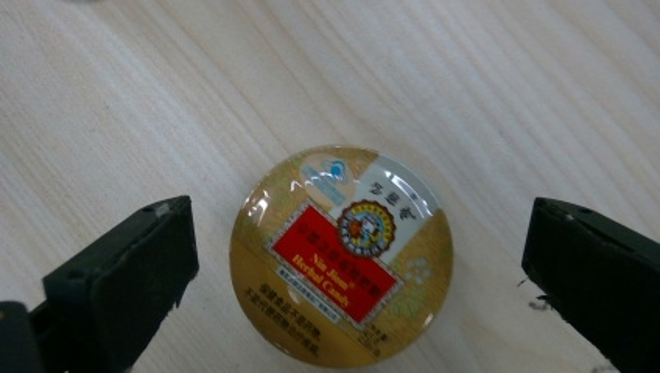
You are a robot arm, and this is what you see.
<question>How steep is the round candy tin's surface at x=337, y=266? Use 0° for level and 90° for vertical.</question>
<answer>2 deg</answer>
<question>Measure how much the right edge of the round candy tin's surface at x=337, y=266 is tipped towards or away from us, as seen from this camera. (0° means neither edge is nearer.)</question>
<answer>1 deg away</answer>
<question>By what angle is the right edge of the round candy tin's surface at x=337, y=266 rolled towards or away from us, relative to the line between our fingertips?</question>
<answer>0 deg</answer>
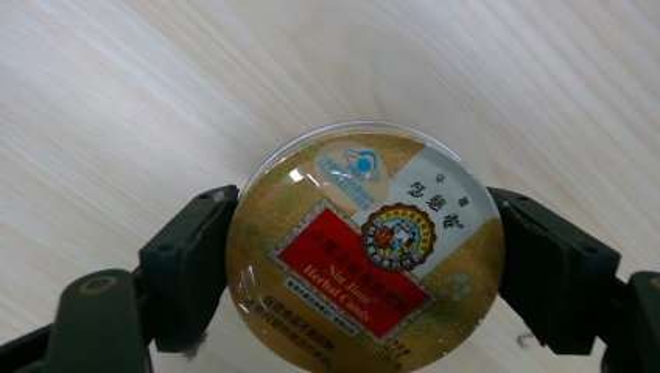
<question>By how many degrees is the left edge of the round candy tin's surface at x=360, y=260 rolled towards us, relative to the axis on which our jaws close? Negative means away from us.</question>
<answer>0</answer>
